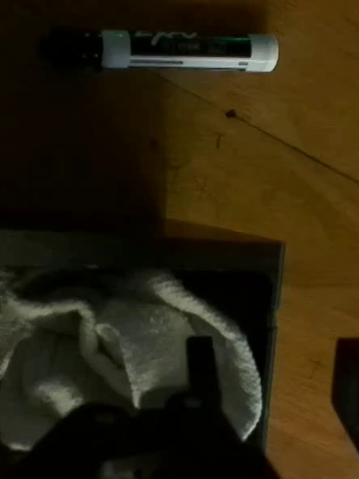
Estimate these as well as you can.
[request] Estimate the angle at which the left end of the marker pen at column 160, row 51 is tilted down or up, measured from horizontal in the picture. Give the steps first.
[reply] Ends: left column 40, row 46; right column 278, row 56
Result: 2 deg up
